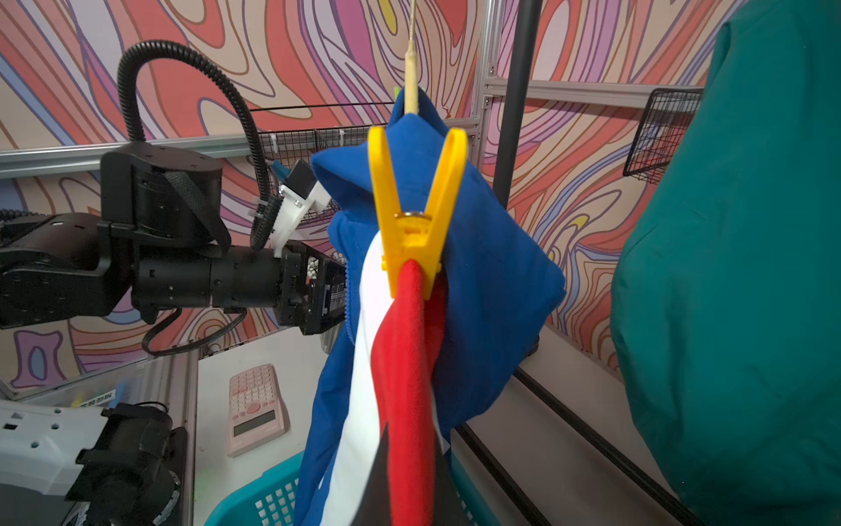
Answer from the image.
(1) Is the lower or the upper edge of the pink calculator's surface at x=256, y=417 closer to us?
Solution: Lower
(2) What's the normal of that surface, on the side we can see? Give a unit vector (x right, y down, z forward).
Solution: [0.00, -0.86, -0.51]
